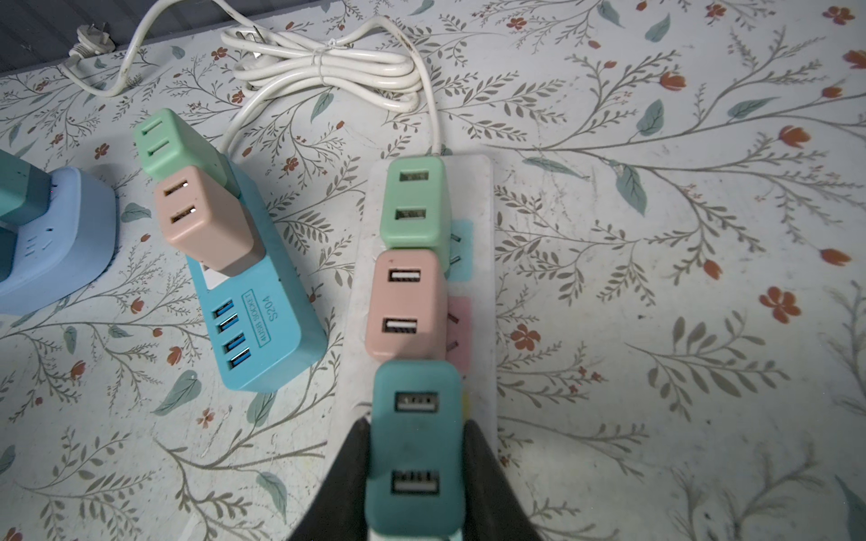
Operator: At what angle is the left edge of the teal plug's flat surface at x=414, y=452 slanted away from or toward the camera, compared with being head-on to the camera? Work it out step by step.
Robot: Normal (right, down, forward): (0.01, -0.40, -0.92)
Result: away by 3°
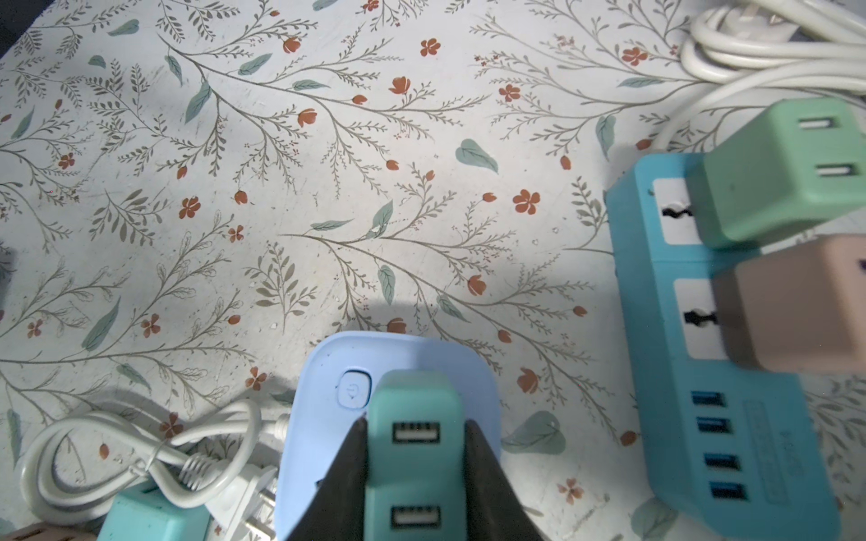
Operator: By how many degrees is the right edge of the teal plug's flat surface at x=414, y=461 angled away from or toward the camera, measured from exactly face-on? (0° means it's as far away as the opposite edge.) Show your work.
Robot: Normal (right, down, forward): (0.06, -0.16, -0.98)
Result: 0°
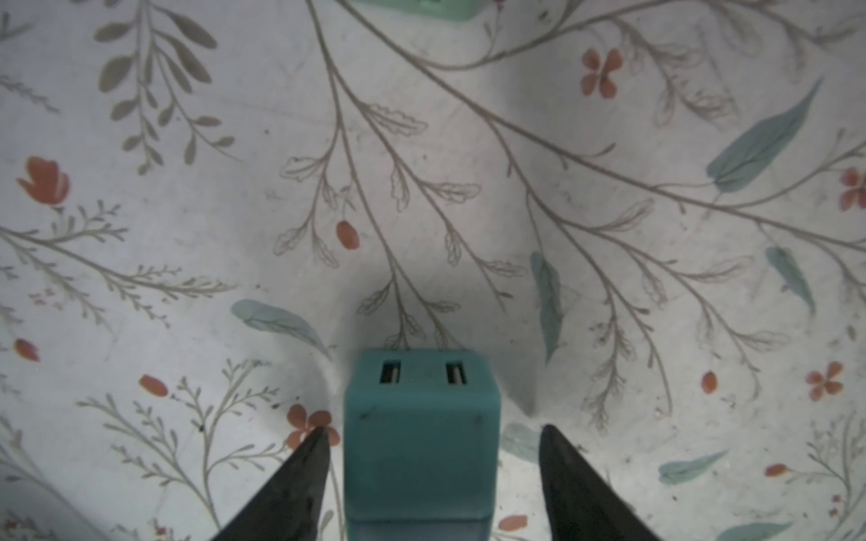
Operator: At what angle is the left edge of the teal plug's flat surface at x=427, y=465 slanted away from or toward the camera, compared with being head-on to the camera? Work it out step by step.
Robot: Normal (right, down, forward): (0.06, 0.10, -0.99)
Result: toward by 3°
